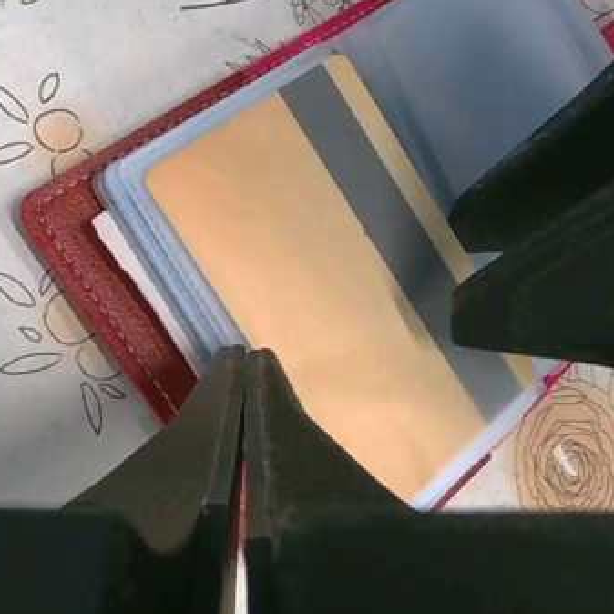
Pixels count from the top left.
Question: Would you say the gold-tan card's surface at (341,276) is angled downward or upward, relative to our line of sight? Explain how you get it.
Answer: Normal (right, down, forward): [0.44, -0.09, -0.89]
Result: up

